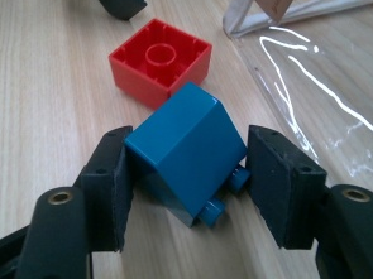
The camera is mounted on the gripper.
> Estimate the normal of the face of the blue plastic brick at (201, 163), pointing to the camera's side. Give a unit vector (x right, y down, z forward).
x=0.62, y=0.05, z=-0.78
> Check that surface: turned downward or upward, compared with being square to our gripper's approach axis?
up
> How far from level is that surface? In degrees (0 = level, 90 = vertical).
46°
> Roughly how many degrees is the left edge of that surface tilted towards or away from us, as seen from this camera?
towards by 42°
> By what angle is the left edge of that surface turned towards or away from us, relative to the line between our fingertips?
towards by 34°
